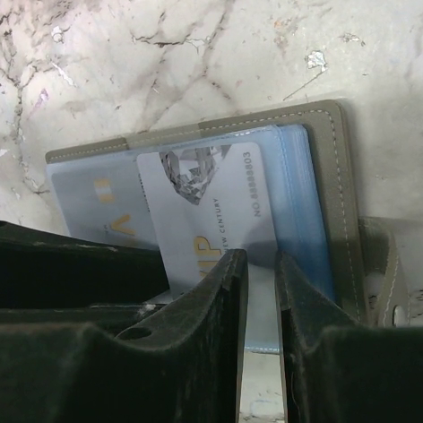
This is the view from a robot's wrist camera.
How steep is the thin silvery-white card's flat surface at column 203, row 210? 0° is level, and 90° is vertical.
4°.
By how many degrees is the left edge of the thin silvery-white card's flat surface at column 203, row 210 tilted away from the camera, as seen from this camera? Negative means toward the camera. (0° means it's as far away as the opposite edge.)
35
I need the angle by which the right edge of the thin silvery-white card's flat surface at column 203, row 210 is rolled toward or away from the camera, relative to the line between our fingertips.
Toward the camera by 23°.
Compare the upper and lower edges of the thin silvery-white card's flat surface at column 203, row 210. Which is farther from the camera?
The lower edge.
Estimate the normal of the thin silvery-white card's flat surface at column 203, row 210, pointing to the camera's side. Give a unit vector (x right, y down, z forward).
x=-0.53, y=0.29, z=-0.80
